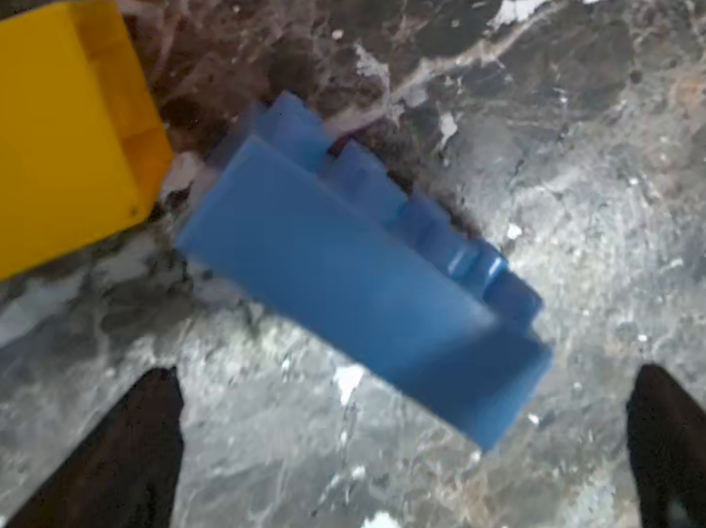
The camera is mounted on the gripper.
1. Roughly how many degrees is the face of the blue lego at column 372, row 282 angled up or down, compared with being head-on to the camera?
Down by 26 degrees.
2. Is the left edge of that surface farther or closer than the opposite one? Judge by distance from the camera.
Closer.
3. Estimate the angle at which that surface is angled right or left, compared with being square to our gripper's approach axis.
Right by 12 degrees.
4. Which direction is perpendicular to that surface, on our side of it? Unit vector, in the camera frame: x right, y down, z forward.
x=0.14, y=0.40, z=-0.90
